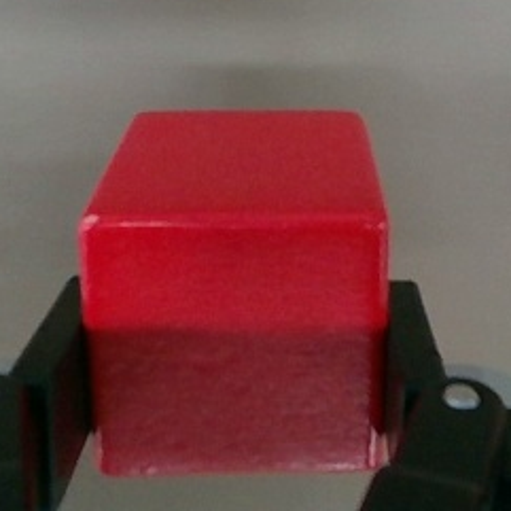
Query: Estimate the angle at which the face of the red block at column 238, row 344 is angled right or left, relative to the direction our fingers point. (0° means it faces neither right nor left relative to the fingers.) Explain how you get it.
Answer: Normal (right, down, forward): x=-0.03, y=0.47, z=-0.88
Fingers: x=0.04, y=-0.37, z=0.93
Result: 0°
